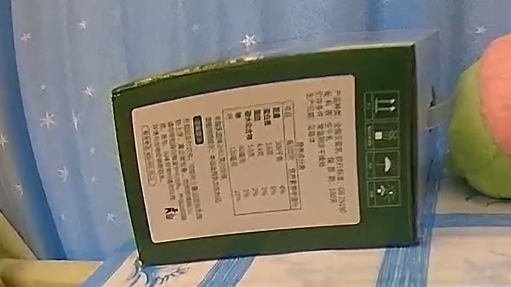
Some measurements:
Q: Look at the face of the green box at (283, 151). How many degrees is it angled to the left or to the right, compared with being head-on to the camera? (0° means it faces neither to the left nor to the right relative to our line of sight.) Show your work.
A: Normal (right, down, forward): [-0.33, 0.21, -0.92]
Result: to the left by 17°
